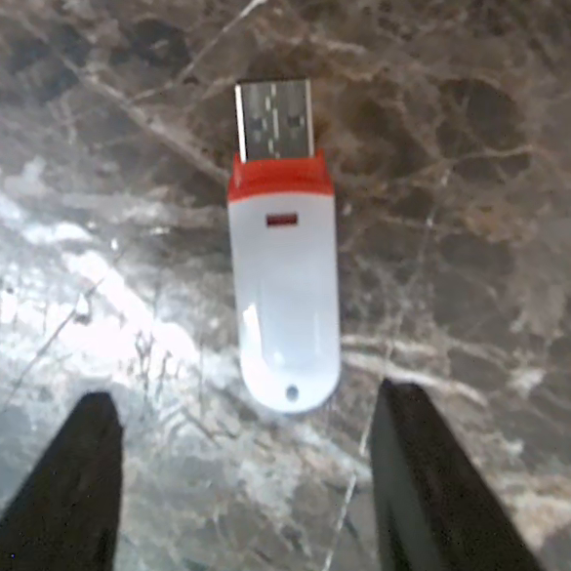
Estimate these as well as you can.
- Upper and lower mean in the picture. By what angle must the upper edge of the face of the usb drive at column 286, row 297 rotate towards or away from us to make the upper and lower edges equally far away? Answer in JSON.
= {"turn": "away", "degrees": 33}
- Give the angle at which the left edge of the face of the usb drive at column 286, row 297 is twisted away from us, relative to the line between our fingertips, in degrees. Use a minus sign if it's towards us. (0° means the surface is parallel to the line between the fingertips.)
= 2
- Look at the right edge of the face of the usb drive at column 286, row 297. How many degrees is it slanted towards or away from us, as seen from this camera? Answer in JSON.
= {"direction": "none", "degrees": 0}
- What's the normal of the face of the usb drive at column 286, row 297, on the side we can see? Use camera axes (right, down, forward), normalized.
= x=0.01, y=0.53, z=-0.85
